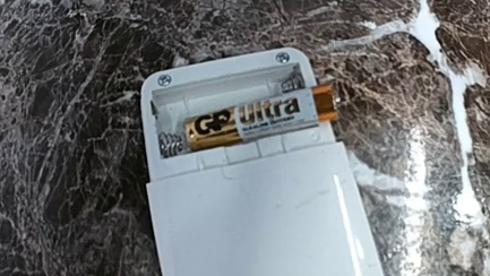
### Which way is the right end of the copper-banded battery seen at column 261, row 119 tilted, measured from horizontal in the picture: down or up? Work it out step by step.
Ends: right column 336, row 100; left column 186, row 138
Result: Up

